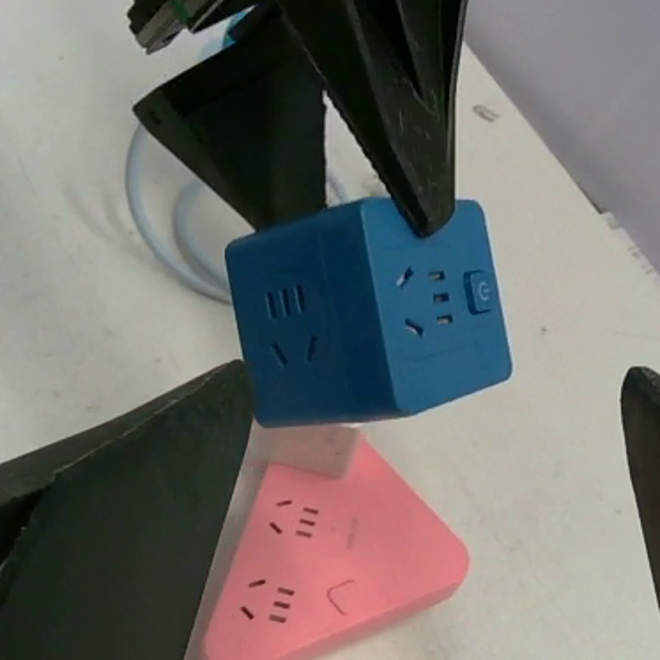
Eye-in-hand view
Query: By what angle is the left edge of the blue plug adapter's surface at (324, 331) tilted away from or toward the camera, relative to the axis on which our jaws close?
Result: 30 degrees away from the camera
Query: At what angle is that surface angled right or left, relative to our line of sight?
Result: 42 degrees left
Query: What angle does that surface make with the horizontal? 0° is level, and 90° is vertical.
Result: 71 degrees
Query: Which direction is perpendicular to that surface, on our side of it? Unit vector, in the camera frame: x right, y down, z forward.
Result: [-0.66, 0.11, -0.75]
